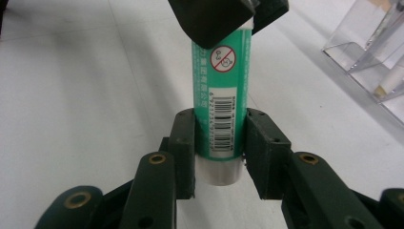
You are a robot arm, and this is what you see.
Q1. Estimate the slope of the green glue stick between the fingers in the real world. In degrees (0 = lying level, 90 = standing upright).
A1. 51°

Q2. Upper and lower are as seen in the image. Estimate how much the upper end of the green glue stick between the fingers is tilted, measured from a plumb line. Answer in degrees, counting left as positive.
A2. 18

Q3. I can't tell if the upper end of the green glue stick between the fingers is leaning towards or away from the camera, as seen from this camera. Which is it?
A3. Towards

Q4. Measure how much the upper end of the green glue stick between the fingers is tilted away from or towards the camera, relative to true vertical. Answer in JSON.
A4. {"direction": "away", "degrees": 36}

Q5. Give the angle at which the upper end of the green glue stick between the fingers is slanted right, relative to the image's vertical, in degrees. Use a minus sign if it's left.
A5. 2

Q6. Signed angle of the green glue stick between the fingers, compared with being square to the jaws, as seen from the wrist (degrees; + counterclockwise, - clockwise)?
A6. 0

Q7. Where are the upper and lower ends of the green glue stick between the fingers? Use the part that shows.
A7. (x=225, y=19) and (x=218, y=185)

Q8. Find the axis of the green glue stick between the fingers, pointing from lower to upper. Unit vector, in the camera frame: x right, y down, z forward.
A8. x=0.01, y=-0.96, z=-0.29

